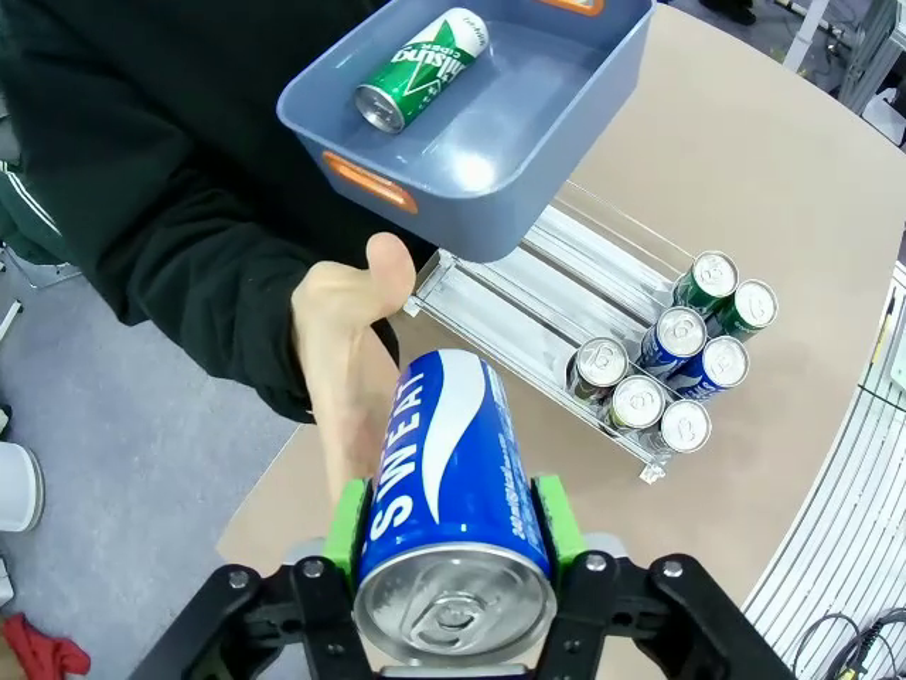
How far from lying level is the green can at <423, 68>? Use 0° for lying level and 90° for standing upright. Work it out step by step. Ends: right <479, 16>; left <370, 123>
Axis, left to right (right, down, forward): [0.59, -0.79, 0.12]
Up: [-0.13, -0.26, -0.96]
Result: 1 deg
